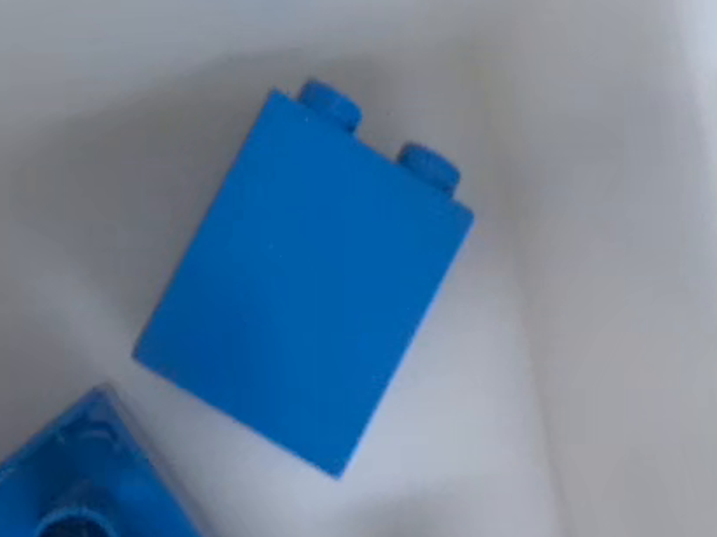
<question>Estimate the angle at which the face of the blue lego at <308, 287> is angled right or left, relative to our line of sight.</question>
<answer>Right by 3°</answer>
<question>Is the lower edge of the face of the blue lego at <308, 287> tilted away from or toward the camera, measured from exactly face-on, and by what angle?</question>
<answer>Toward the camera by 2°</answer>
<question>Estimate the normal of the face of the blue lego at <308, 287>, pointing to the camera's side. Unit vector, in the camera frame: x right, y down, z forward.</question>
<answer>(0.09, -0.04, -1.00)</answer>
